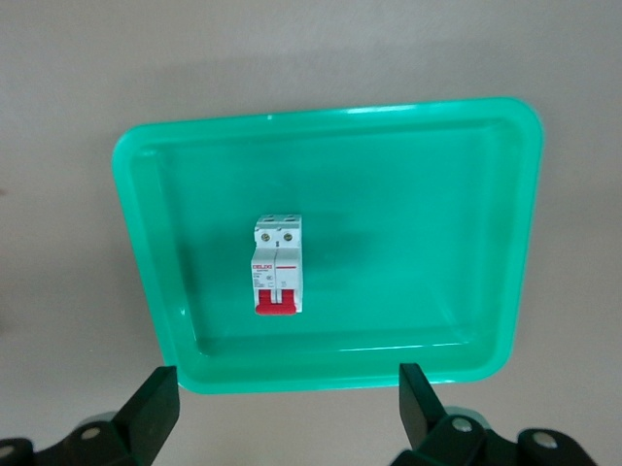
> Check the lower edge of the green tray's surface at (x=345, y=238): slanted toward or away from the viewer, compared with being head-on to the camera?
Away.
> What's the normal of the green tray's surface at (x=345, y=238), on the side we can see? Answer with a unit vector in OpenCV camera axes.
[-0.02, 0.37, -0.93]
